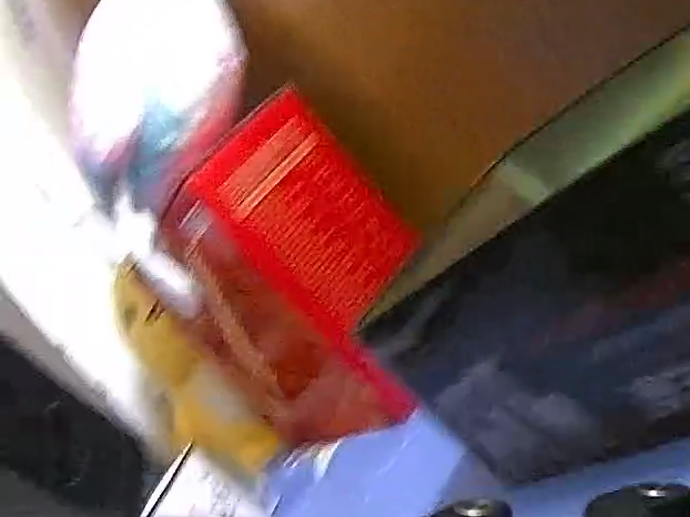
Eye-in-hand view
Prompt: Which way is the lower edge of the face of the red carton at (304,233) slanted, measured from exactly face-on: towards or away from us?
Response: Towards.

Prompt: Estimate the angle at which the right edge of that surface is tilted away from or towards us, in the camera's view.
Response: Away by 21°.

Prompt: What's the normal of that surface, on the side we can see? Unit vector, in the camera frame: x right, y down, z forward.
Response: (0.39, -0.27, -0.88)

